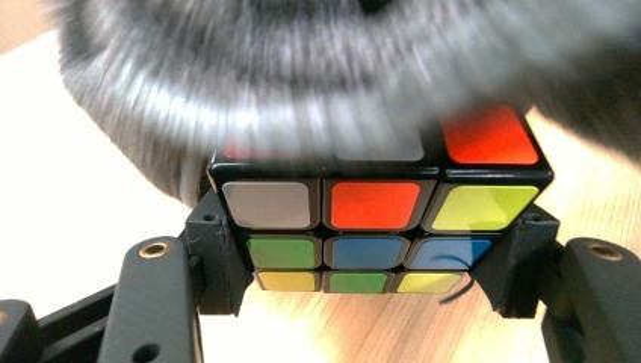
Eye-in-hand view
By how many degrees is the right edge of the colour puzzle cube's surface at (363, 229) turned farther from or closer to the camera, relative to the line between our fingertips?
Closer to the camera by 3 deg
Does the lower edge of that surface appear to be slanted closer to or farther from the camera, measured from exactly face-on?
Farther from the camera
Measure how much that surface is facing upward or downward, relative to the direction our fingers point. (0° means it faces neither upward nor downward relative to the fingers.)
Downward by 29 deg
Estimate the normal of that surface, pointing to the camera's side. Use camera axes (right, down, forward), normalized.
[-0.04, 0.72, -0.69]
